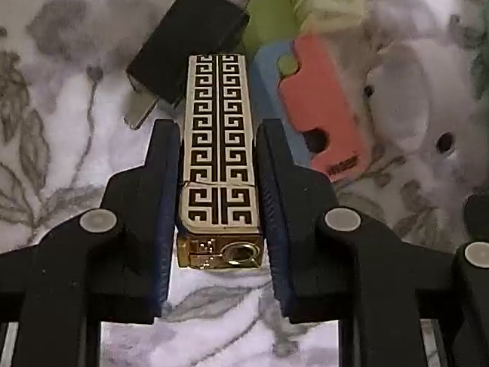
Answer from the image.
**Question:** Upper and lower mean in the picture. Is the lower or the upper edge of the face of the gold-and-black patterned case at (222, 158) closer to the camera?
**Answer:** Lower

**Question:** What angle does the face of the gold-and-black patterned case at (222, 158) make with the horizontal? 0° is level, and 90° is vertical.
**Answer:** 39°

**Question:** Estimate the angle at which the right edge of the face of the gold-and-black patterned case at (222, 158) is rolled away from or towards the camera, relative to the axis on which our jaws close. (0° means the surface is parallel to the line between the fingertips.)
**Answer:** Towards by 3°

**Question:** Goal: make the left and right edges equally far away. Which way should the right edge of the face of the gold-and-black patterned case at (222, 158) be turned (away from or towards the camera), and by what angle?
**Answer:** Turn it away from the camera by 2°

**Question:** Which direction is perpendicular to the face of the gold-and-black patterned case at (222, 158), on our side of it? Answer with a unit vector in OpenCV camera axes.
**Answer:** (0.01, -0.65, -0.76)

